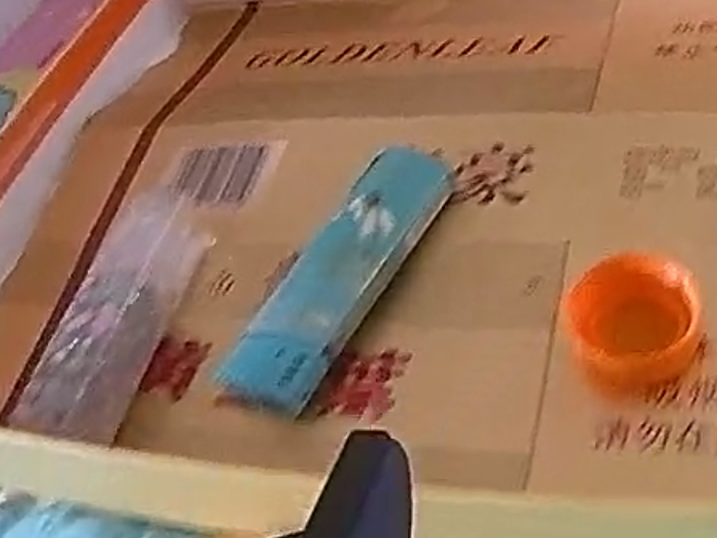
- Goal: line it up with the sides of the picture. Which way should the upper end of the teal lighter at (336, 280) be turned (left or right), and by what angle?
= turn it left by 36°
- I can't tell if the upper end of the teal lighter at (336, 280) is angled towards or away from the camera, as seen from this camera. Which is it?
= away
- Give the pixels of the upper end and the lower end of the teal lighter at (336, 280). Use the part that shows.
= (433, 149) and (242, 412)
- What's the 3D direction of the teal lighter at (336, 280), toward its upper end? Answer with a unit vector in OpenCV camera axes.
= x=0.53, y=-0.73, z=0.42
